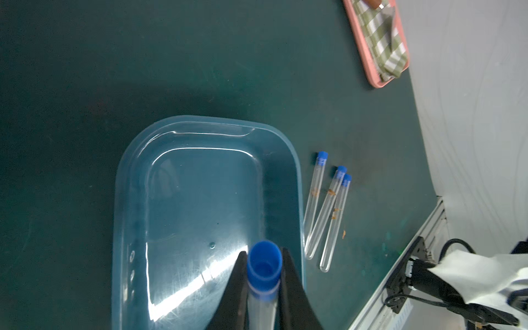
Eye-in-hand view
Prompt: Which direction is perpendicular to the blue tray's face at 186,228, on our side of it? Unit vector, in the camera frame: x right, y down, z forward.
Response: [0.54, -0.03, -0.84]

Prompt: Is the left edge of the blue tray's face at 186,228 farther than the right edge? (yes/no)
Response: No

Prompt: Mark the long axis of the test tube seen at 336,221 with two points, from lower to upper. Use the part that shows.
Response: 323,272 and 347,174

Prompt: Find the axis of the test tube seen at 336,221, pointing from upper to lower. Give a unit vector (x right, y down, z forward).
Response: [-0.35, 0.91, -0.20]

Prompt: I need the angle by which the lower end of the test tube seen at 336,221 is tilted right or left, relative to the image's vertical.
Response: 14 deg left

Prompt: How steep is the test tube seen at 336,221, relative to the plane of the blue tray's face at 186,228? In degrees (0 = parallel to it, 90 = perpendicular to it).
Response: 3 deg

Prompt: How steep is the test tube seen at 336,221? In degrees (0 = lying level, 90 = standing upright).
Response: 3 deg

